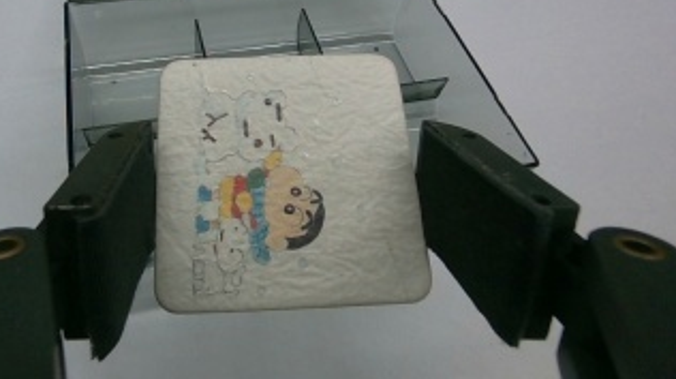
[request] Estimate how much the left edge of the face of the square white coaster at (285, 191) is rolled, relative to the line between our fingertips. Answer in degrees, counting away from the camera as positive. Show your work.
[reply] Normal (right, down, forward): [0.20, -0.21, -0.96]
Line between the fingertips: [0.98, -0.01, 0.19]
Result: -1
